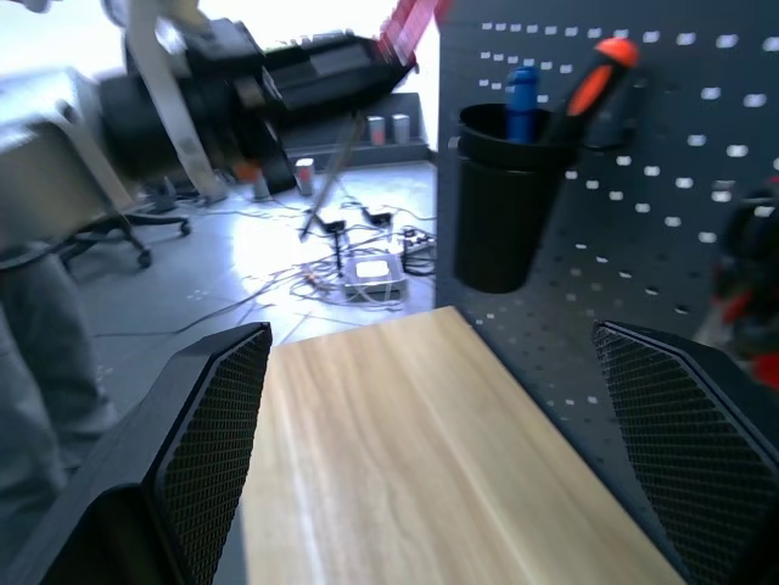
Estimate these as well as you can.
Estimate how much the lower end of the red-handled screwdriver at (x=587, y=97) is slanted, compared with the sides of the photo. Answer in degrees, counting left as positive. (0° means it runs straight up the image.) 34
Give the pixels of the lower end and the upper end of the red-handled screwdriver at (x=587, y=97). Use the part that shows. (x=552, y=148) and (x=627, y=39)
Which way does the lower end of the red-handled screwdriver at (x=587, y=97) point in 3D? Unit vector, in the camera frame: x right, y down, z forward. x=-0.40, y=0.70, z=0.59
